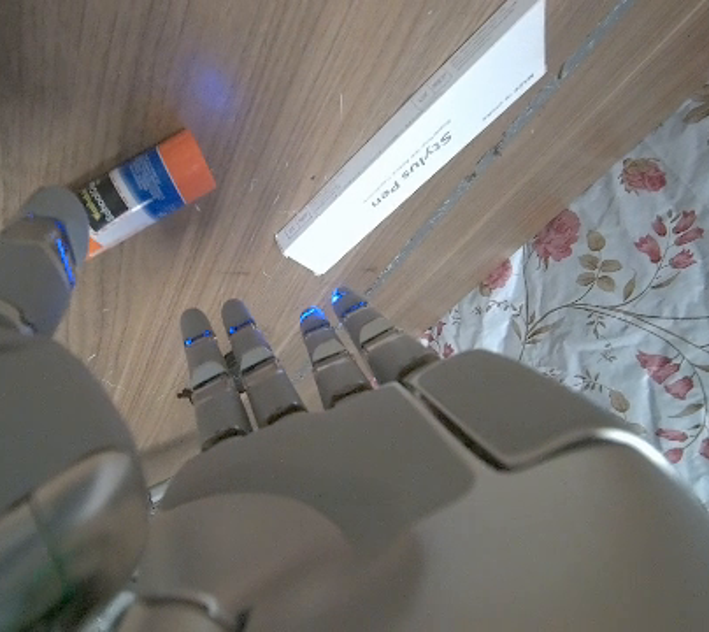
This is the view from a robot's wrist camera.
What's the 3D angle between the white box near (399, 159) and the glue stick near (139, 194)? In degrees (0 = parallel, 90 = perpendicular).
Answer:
25°
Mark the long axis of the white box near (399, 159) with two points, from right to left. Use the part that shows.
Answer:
(552, 14) and (291, 261)
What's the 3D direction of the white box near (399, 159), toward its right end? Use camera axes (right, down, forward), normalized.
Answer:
(0.78, -0.59, -0.22)
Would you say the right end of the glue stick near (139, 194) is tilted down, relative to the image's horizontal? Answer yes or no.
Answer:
no
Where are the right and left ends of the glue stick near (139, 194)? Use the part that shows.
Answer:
(201, 154) and (73, 235)
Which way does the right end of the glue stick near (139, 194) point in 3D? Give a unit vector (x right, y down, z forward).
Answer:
(0.83, -0.51, 0.21)
